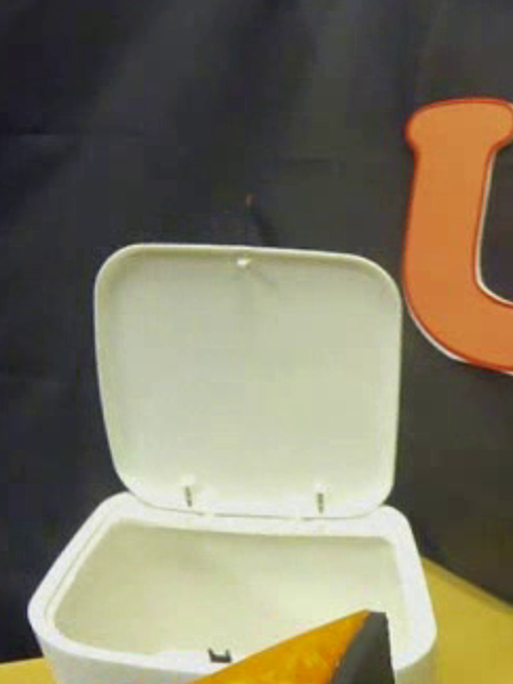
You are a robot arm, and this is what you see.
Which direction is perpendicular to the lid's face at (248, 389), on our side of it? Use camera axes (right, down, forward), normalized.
[-0.10, 0.32, -0.94]
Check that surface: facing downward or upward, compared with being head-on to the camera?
Down
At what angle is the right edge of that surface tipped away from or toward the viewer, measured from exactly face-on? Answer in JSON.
{"direction": "toward", "degrees": 7}
